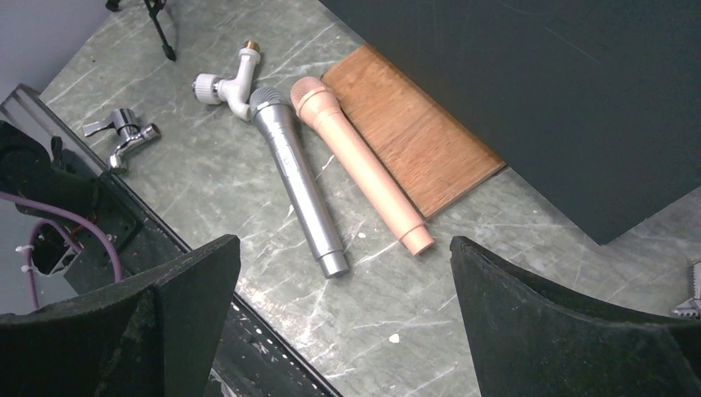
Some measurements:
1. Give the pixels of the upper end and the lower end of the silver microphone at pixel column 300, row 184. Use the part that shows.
column 263, row 86 and column 335, row 276
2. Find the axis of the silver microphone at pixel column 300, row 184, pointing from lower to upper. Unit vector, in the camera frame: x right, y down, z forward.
(-0.37, -0.88, 0.29)
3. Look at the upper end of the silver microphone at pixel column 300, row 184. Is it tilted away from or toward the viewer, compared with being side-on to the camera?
Away from the viewer.
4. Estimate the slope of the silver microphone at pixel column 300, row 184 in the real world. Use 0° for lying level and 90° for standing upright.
5 degrees.
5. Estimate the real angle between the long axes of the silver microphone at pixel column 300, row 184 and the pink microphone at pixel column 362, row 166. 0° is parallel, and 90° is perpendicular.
12 degrees.
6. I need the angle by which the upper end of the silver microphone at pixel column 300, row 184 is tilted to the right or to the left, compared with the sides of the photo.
To the left by 21 degrees.
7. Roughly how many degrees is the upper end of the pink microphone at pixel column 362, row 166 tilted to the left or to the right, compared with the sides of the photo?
To the left by 37 degrees.
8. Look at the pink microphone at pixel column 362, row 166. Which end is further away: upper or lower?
The upper end.
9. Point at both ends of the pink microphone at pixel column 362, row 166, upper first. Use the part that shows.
column 297, row 81 and column 426, row 248
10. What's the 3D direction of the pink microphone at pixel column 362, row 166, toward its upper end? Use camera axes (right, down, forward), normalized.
(-0.56, -0.77, 0.31)
